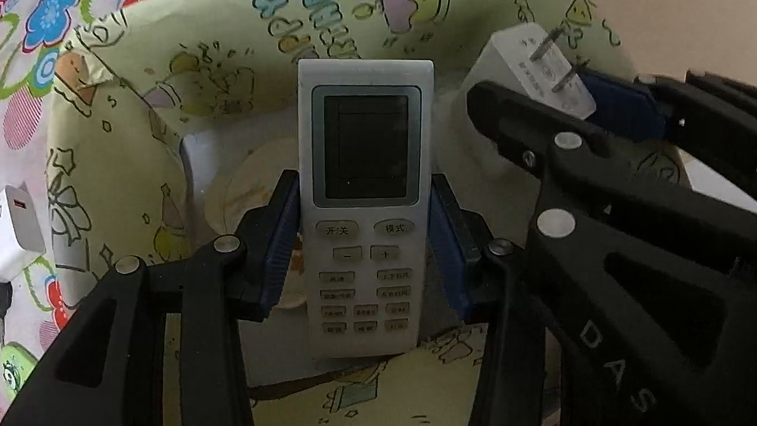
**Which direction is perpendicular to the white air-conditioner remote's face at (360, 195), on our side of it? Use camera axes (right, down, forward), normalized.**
x=0.11, y=0.36, z=-0.93

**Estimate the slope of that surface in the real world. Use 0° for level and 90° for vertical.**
28°.

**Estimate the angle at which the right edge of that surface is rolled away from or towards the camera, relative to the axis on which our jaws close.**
Away by 3°.

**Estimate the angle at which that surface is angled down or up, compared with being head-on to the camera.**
Down by 18°.

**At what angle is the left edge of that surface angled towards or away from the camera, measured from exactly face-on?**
Towards by 4°.

